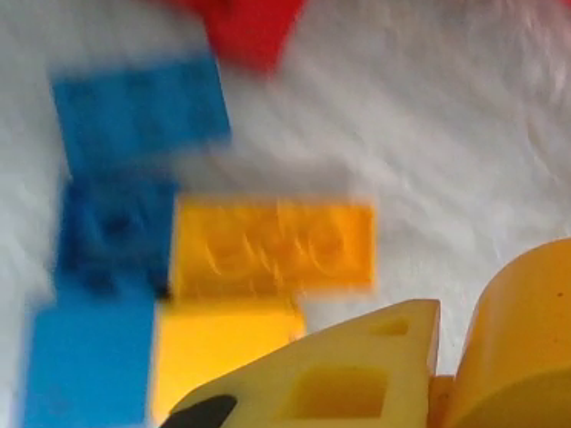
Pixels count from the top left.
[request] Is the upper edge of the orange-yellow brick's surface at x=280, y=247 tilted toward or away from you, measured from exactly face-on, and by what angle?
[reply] 3° toward.
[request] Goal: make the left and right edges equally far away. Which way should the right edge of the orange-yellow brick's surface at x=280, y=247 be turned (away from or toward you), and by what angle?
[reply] Turn it 5° toward me.
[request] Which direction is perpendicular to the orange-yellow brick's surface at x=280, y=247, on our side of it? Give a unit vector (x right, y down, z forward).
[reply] [0.10, 0.00, -1.00]
